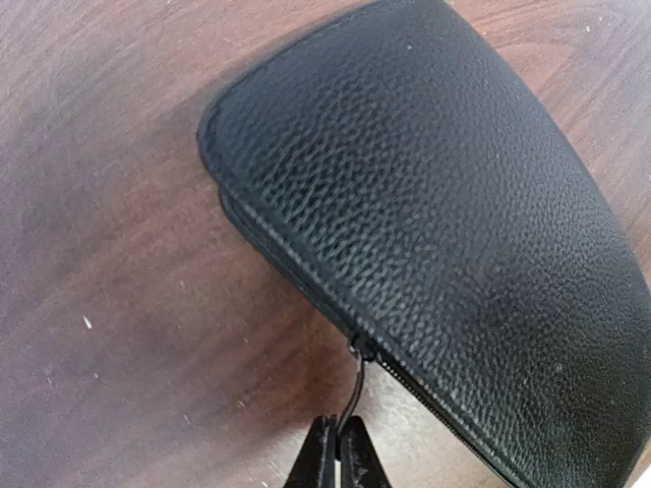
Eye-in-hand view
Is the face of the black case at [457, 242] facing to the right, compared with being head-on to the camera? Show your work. Normal (right, down, forward): (0.12, -0.09, -0.99)
Result: yes
